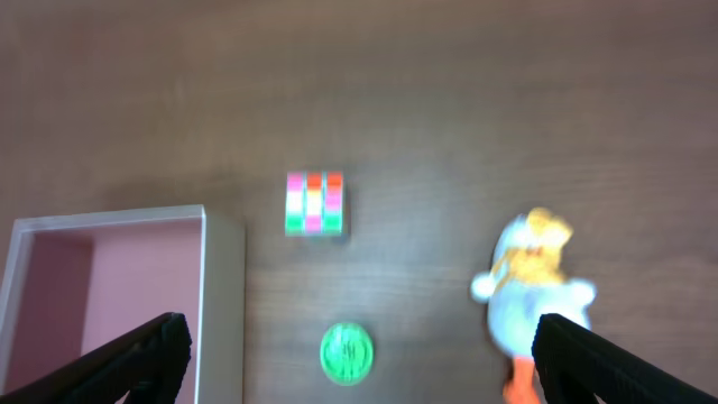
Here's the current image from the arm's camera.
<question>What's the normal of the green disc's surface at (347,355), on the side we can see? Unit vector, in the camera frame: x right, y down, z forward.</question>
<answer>(-0.14, -0.26, -0.96)</answer>
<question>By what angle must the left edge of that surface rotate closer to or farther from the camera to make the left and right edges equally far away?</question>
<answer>Turn it closer to the camera by 10 deg</answer>
